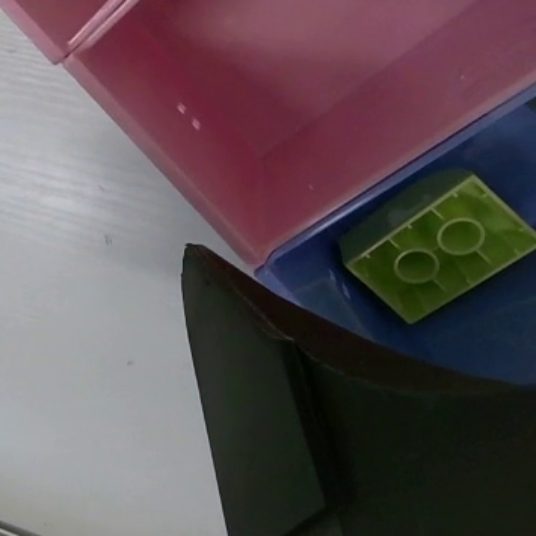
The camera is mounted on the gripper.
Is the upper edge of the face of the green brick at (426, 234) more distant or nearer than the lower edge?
Nearer.
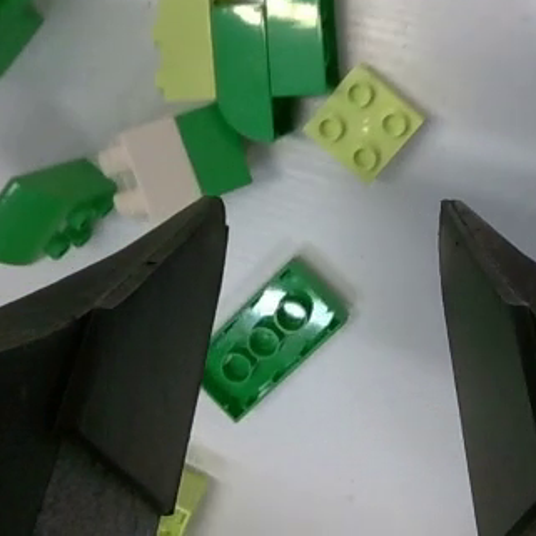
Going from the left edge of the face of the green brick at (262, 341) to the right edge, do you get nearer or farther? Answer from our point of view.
Nearer.
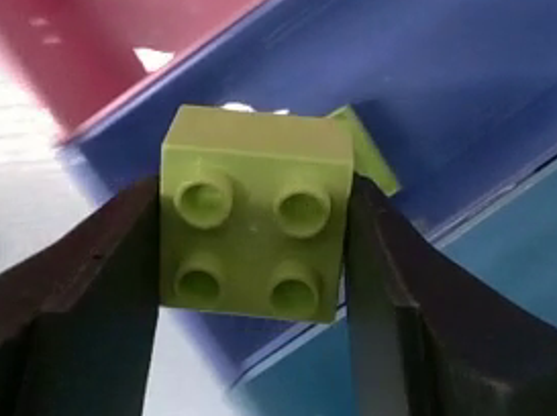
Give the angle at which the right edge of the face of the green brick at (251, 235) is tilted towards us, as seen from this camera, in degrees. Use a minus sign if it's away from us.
8
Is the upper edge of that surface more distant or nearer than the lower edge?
Nearer.
